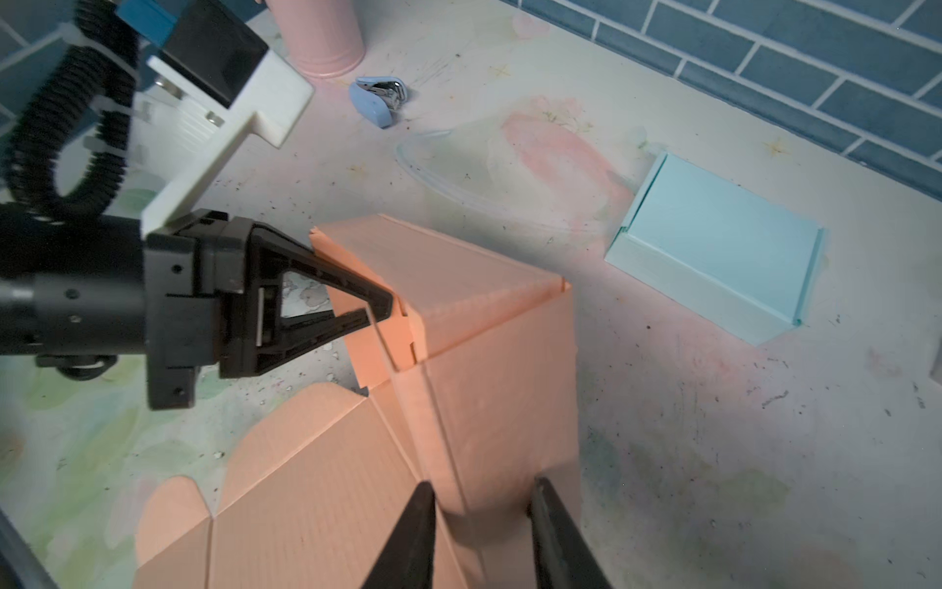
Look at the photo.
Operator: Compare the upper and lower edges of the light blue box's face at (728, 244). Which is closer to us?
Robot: lower
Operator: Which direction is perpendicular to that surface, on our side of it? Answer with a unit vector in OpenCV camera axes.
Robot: (-0.01, -0.41, -0.91)
